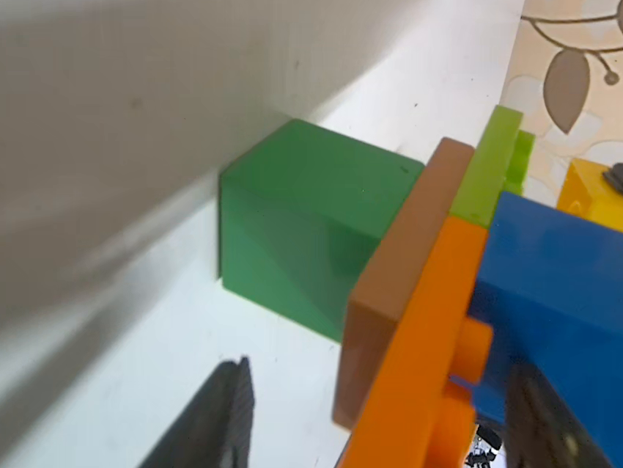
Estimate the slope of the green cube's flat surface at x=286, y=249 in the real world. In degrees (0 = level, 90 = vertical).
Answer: 81°
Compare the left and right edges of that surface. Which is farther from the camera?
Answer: The left edge
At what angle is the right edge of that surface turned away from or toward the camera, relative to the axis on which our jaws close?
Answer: Toward the camera by 16°
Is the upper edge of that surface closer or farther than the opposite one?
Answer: Closer
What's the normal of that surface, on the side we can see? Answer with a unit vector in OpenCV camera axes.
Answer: (-0.39, 0.53, -0.75)
